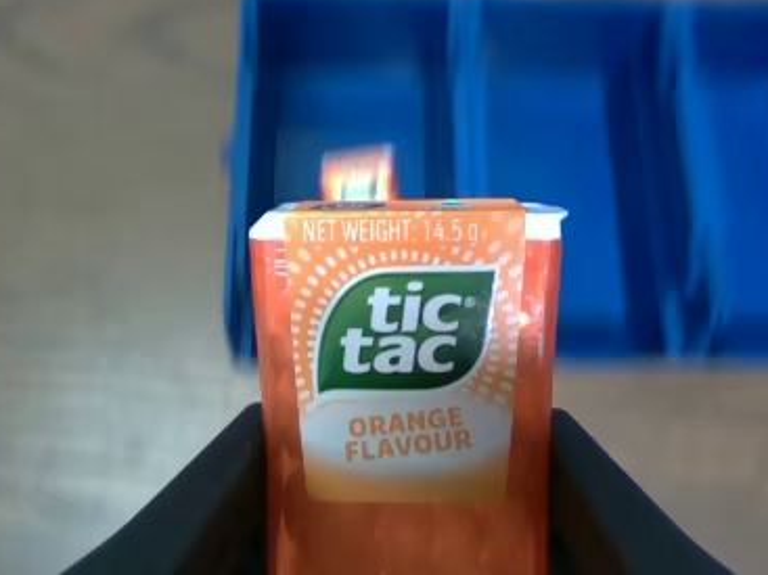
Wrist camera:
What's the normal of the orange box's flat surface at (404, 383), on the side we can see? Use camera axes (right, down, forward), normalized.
(-0.05, 0.20, -0.98)
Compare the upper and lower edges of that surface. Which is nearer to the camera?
Upper.
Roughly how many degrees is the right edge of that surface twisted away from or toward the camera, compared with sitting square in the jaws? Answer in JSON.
{"direction": "away", "degrees": 2}
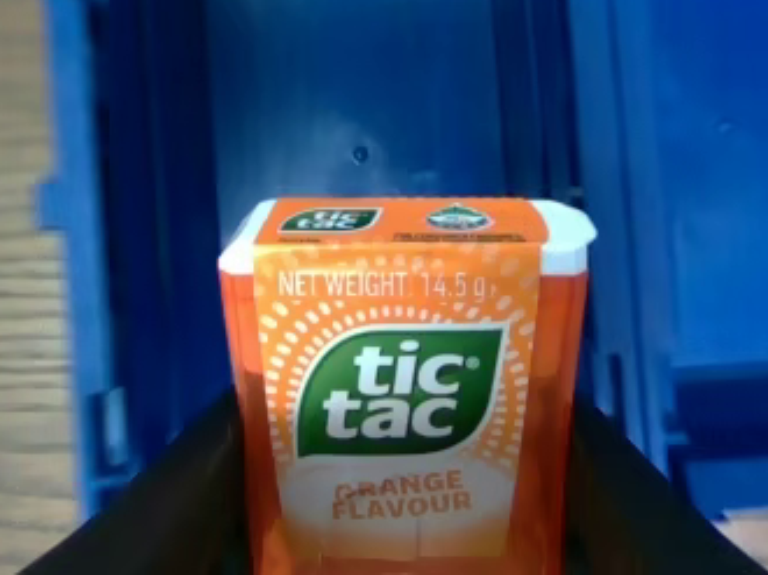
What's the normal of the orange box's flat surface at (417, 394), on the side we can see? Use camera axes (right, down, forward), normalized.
(-0.01, 0.34, -0.94)
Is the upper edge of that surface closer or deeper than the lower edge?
Closer.
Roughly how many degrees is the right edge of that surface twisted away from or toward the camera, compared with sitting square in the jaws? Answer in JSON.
{"direction": "away", "degrees": 4}
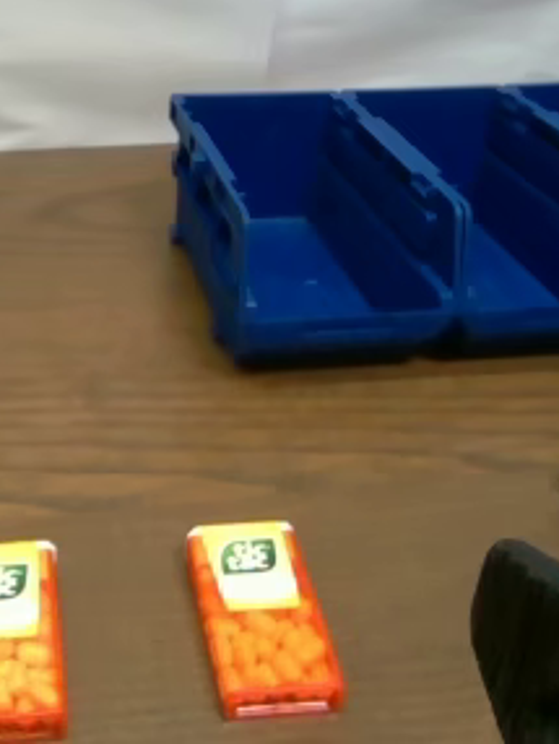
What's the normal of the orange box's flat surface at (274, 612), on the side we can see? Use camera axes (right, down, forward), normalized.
(0.10, -0.75, -0.65)
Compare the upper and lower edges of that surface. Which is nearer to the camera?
Lower.
